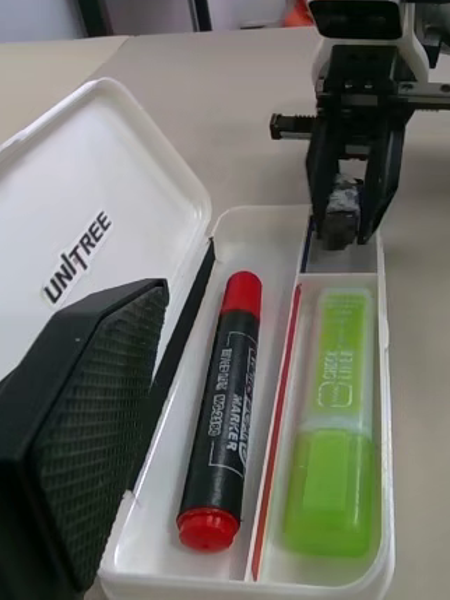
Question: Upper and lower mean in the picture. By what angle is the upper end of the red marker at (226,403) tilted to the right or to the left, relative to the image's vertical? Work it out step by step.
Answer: Ends: upper (247,271); lower (204,551)
Result: 9 degrees to the right

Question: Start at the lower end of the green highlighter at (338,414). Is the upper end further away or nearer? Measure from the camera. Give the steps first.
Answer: Ends: upper (349,286); lower (326,555)
Axis, lower to upper (right, down, forward): (0.22, -0.63, 0.74)
Result: Further away

